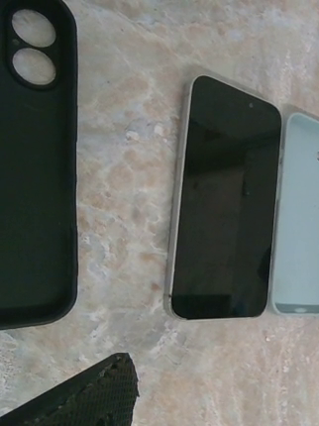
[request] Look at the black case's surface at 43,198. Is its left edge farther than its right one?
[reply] No
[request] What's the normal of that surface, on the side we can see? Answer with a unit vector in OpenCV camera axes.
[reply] x=0.41, y=-0.08, z=-0.91
